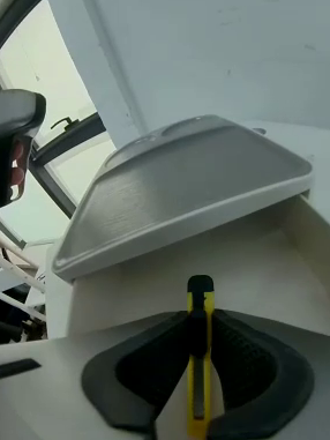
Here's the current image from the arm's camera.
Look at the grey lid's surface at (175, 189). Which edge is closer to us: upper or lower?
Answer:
the lower edge
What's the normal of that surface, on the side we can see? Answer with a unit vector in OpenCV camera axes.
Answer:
[-0.39, -0.68, -0.62]
